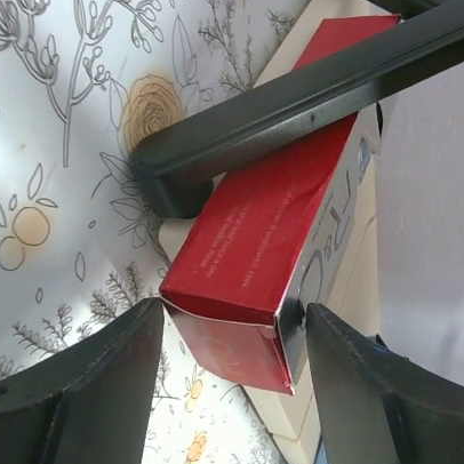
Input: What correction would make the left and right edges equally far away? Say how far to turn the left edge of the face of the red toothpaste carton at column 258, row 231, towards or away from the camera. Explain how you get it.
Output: Normal (right, down, forward): x=-0.23, y=-0.66, z=-0.71
Result: turn it towards the camera by 15 degrees
